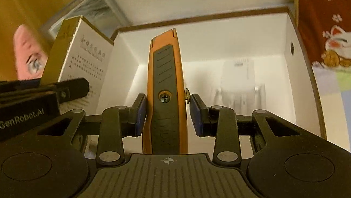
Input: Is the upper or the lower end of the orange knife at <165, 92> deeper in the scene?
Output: upper
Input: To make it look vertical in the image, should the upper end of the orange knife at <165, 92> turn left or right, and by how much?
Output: turn it 2° right
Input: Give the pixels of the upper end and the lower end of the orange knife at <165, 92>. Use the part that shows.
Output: <163, 29> and <167, 154>
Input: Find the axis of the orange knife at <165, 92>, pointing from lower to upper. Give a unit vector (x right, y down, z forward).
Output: (-0.05, -0.90, 0.43)
